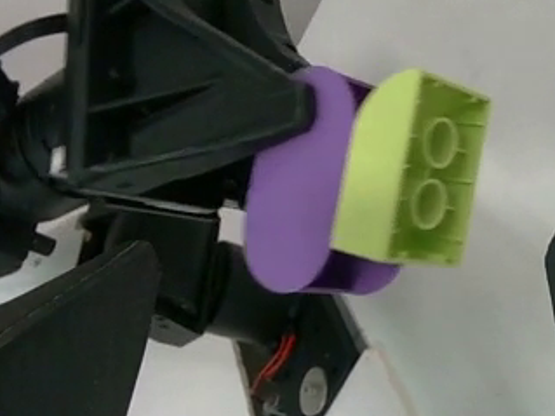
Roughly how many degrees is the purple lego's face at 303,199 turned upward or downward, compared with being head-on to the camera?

Up by 10 degrees

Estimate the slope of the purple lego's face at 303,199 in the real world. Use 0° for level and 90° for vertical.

18 degrees

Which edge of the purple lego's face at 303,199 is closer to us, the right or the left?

Right

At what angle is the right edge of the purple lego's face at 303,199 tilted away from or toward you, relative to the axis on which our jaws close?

Toward by 43 degrees

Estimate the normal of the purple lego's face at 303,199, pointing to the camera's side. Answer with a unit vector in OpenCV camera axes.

x=-0.78, y=-0.11, z=-0.62

